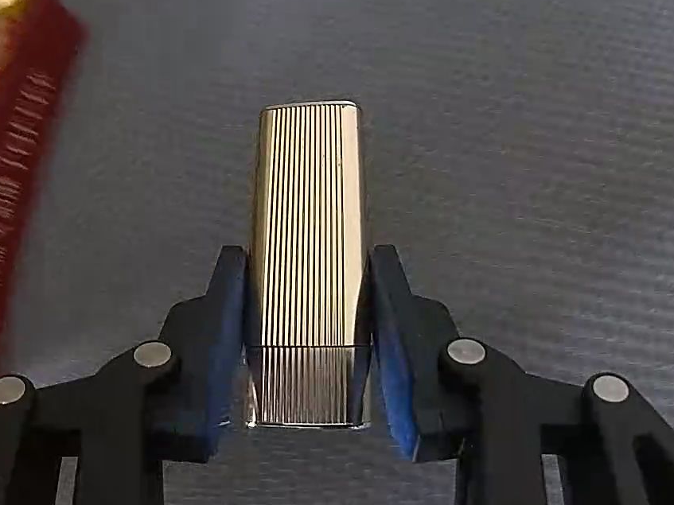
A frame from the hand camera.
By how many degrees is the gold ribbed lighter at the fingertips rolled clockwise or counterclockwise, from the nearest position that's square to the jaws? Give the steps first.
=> Ends: upper (313, 100); lower (304, 428)
Axis, lower to upper (right, down, forward): x=0.01, y=-0.99, z=0.17
Fingers: x=-0.06, y=-0.48, z=0.88
Result: Clockwise by 2°
